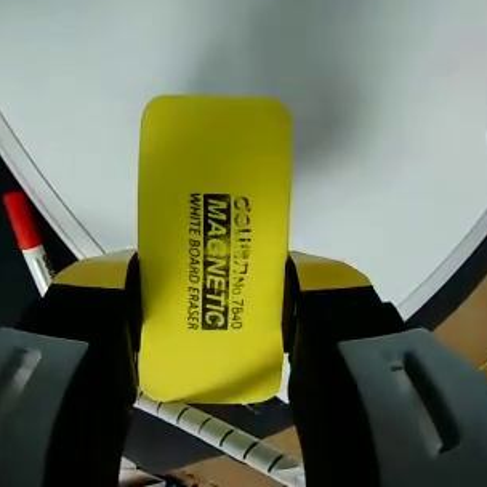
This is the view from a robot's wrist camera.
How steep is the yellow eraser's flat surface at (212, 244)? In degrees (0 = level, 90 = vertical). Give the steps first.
Normal (right, down, forward): x=0.13, y=0.14, z=-0.98
Up: x=0.05, y=0.36, z=-0.93
Result: 14°

